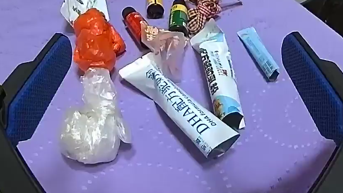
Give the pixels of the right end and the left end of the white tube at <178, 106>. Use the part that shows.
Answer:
<229, 148> and <130, 60>
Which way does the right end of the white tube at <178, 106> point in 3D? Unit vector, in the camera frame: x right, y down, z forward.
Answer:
[0.58, 0.55, -0.60]
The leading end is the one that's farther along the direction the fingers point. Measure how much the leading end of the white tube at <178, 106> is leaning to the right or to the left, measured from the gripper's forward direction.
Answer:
36 degrees left
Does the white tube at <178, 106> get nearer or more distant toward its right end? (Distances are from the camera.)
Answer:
Nearer
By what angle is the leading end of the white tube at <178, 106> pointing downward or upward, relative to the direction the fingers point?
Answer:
2 degrees down
